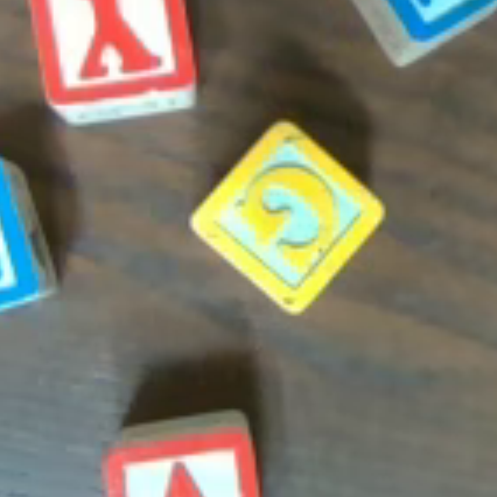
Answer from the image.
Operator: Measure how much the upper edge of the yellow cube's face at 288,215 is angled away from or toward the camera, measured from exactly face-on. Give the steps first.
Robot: Normal (right, down, forward): x=0.04, y=0.00, z=-1.00
Result: 2° away from the camera
